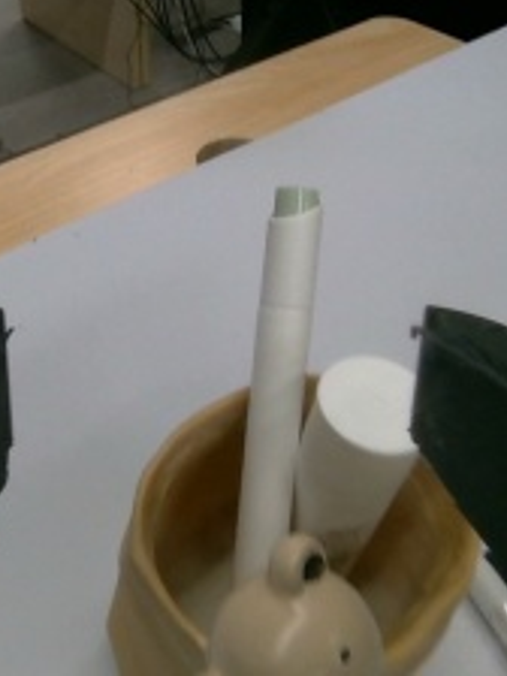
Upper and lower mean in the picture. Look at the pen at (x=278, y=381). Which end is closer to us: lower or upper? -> Upper
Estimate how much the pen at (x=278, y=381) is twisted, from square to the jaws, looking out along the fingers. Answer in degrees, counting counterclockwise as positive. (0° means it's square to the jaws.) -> -5
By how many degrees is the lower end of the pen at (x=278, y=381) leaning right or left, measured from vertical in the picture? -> Left by 6 deg
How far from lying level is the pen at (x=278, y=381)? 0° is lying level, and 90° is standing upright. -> 48 deg
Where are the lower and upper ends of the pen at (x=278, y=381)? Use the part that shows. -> (x=257, y=584) and (x=298, y=187)
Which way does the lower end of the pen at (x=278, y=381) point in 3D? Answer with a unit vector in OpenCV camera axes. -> (-0.10, 0.99, 0.12)
